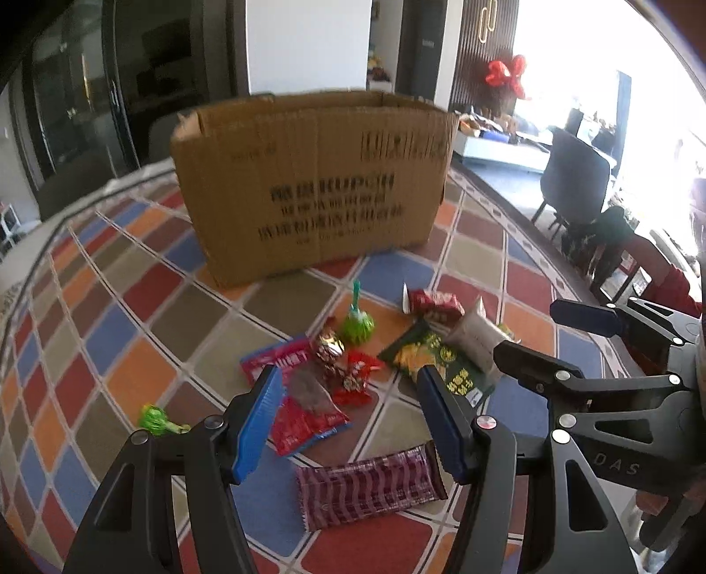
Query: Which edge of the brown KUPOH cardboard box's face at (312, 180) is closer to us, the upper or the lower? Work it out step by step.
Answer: Normal (right, down, forward): x=0.34, y=0.72, z=-0.60
Result: Upper
